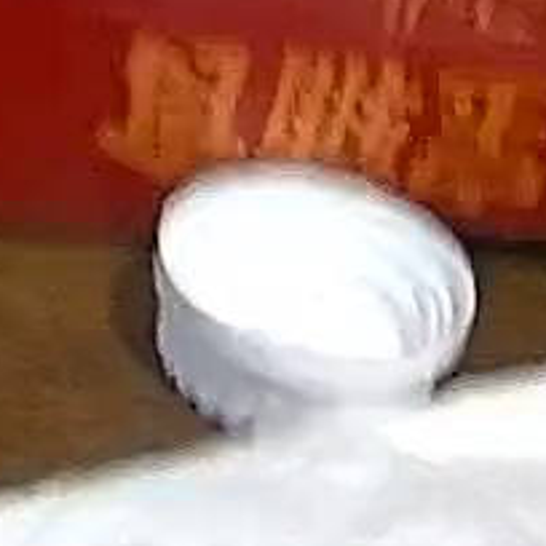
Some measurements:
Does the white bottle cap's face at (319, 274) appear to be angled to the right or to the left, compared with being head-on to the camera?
To the right

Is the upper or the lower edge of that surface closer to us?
The lower edge

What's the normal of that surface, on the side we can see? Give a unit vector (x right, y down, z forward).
(0.25, -0.68, -0.69)

